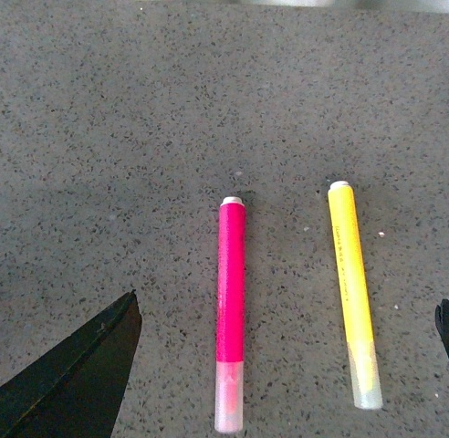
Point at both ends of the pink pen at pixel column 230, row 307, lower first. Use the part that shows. column 228, row 433 and column 233, row 197
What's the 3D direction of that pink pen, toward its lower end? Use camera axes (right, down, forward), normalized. x=-0.03, y=0.97, z=-0.26
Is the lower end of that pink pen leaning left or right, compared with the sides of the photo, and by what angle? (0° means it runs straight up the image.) 1° left
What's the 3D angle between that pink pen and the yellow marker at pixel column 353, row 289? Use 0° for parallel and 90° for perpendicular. 4°
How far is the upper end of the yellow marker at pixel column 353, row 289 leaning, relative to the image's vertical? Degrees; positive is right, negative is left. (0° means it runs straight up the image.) -7
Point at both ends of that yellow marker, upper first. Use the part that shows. column 340, row 181 and column 368, row 409
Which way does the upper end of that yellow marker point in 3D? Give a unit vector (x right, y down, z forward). x=-0.05, y=-0.97, z=0.25
